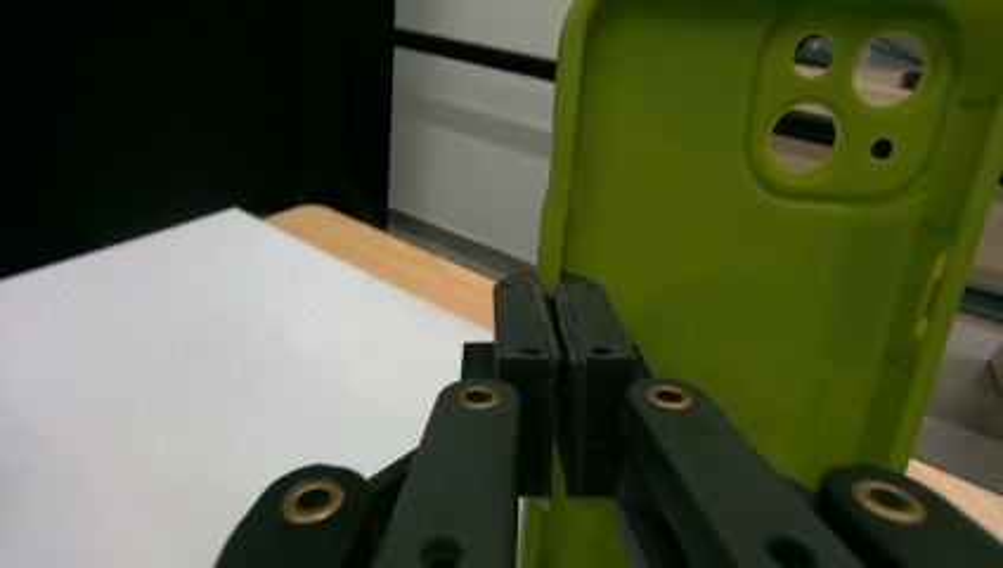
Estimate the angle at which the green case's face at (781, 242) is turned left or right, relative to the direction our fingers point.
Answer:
4 degrees left
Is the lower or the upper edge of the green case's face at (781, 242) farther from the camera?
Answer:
lower
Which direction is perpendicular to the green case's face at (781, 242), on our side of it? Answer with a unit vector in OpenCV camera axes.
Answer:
x=-0.05, y=0.22, z=-0.98
